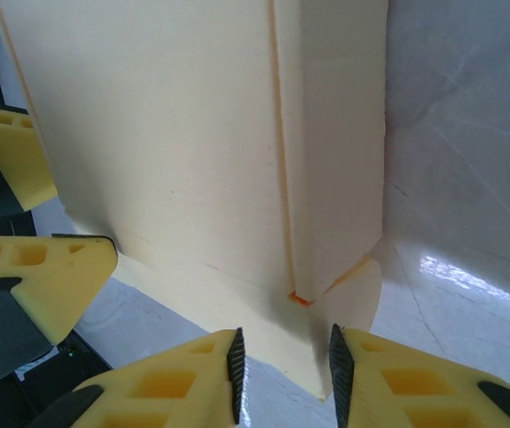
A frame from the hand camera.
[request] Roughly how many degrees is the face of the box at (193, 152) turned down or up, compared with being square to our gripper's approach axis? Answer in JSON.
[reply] {"direction": "down", "degrees": 2}
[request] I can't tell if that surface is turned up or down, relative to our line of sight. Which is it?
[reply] down
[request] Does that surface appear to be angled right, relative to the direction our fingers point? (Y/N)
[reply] N
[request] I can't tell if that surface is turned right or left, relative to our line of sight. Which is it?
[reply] left
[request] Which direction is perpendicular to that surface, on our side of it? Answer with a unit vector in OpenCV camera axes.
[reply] [-0.67, 0.37, -0.64]
